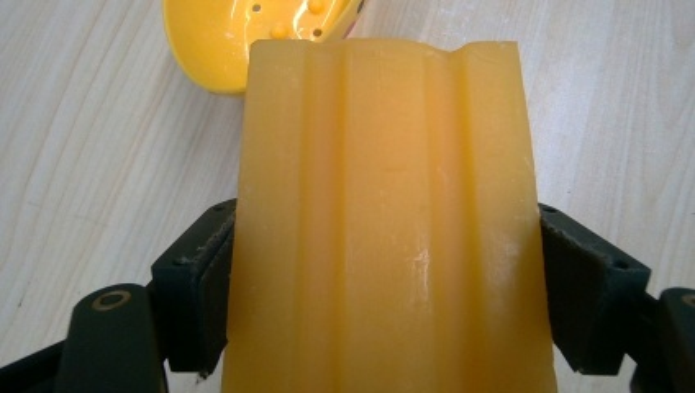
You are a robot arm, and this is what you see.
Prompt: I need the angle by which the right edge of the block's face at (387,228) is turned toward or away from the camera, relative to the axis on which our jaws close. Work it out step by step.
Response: Normal (right, down, forward): (-0.01, -0.18, -0.98)
Line between the fingertips: (1.00, 0.00, 0.00)
Result: 0 degrees

